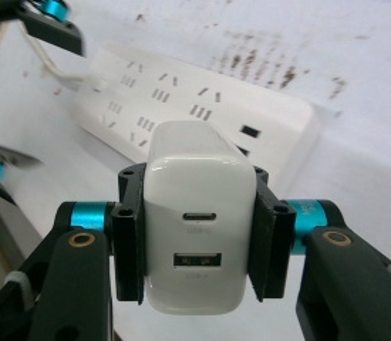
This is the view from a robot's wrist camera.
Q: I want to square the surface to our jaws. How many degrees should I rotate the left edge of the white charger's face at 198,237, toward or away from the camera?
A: 0 degrees
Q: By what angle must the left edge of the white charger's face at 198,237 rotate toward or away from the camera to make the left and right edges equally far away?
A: Turn it 8 degrees away from the camera
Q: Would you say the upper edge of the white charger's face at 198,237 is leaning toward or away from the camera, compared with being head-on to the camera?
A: Toward the camera
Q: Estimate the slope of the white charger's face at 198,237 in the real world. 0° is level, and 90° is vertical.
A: 46 degrees
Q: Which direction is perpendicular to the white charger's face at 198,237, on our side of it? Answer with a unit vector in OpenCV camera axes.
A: [0.12, 0.29, -0.95]
